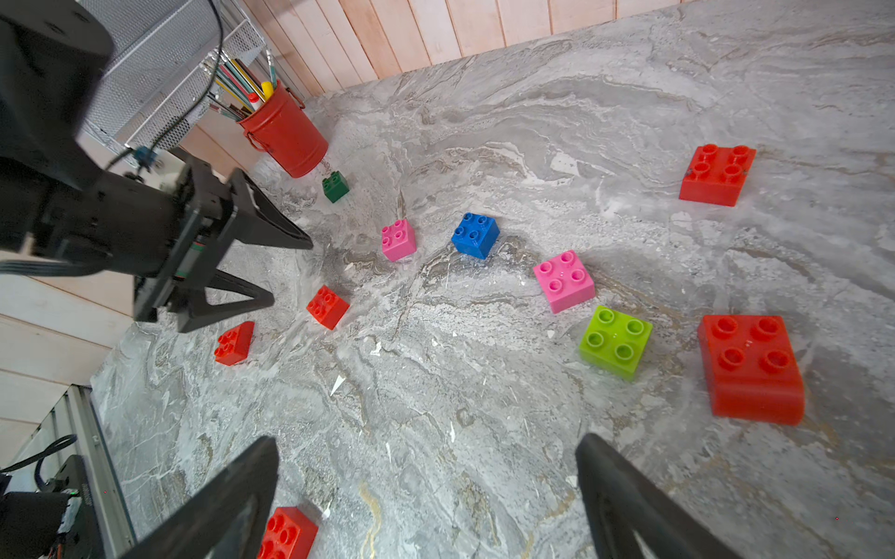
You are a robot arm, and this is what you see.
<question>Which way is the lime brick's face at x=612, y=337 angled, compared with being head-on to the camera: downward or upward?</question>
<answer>upward</answer>
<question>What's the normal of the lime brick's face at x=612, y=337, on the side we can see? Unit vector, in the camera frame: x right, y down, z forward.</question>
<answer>[-0.42, -0.49, -0.76]</answer>
